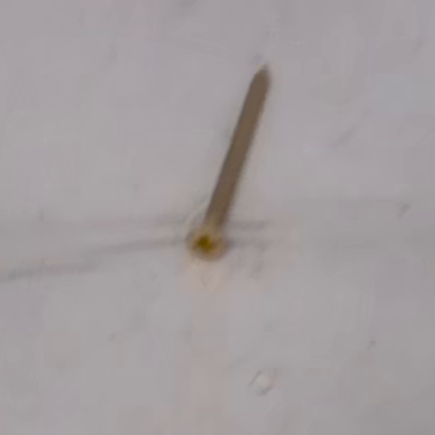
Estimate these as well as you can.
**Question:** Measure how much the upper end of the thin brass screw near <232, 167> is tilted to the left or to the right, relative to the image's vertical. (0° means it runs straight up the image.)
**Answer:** 19° to the right.

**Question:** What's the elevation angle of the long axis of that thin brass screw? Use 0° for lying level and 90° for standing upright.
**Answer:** 4°.

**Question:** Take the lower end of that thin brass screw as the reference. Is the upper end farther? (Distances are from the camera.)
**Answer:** Yep.

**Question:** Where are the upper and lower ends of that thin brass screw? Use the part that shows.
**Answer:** <266, 67> and <202, 257>

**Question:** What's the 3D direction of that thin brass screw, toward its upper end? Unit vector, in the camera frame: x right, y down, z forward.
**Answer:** [0.24, -0.72, 0.65]

